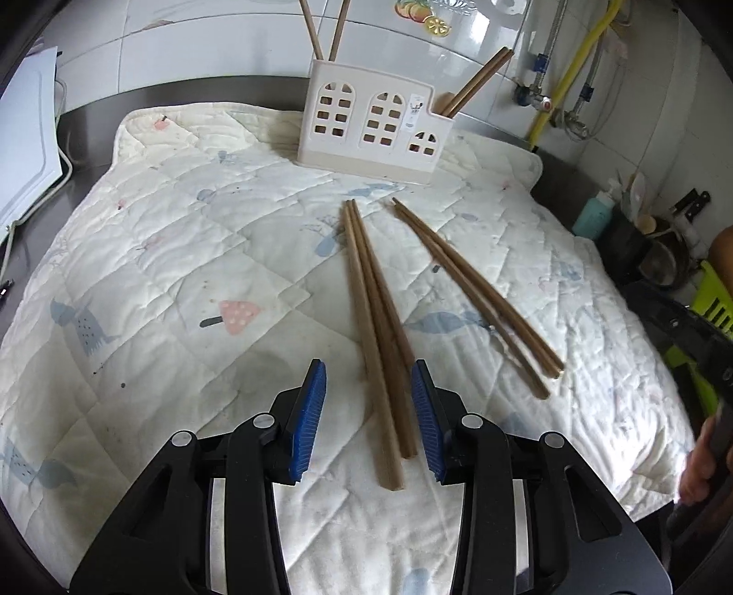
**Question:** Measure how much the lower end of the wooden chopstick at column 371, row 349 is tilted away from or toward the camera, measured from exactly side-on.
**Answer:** 39 degrees toward

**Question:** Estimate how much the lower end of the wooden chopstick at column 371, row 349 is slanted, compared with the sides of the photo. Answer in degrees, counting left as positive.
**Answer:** -11

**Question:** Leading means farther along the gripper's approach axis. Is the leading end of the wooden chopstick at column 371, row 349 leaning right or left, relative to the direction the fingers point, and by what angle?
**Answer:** 11 degrees left

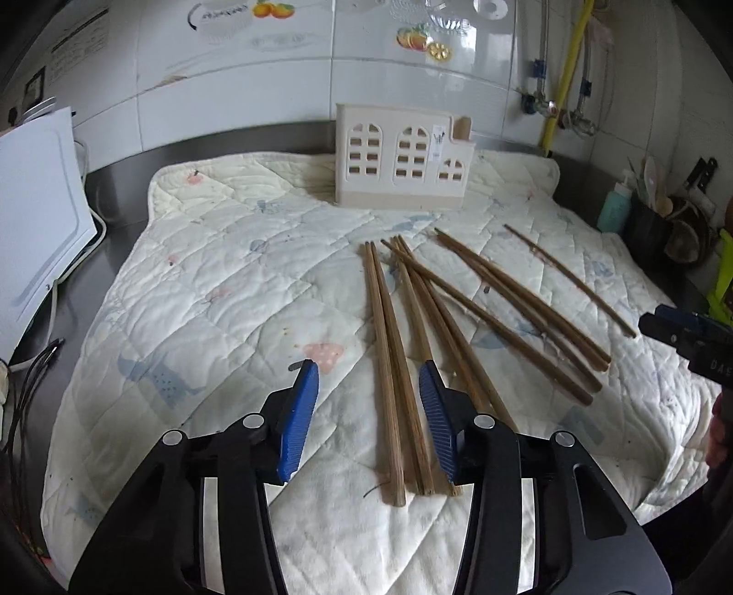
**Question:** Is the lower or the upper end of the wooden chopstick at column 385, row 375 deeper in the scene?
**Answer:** upper

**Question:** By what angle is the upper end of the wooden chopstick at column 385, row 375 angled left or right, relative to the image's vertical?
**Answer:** 7 degrees left

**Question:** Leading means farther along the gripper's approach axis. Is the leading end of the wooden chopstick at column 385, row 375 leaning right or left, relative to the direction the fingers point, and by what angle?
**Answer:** 4 degrees left

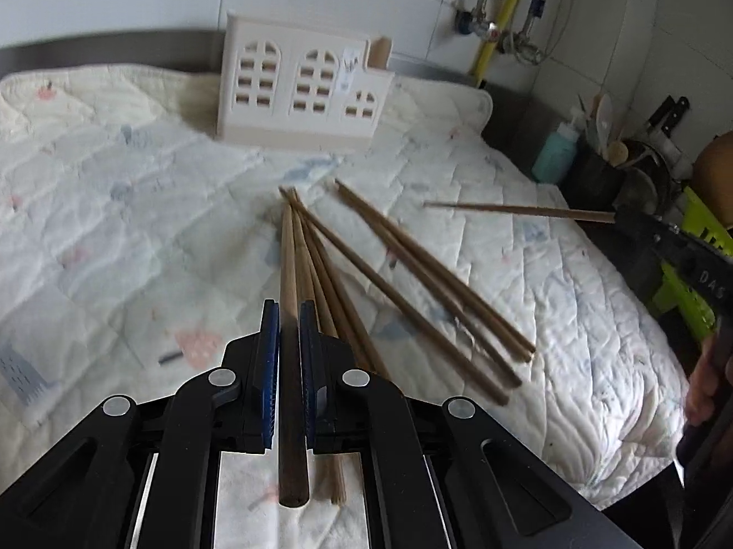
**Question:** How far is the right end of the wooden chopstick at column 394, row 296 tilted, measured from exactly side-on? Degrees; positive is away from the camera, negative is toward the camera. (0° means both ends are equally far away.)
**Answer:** -15

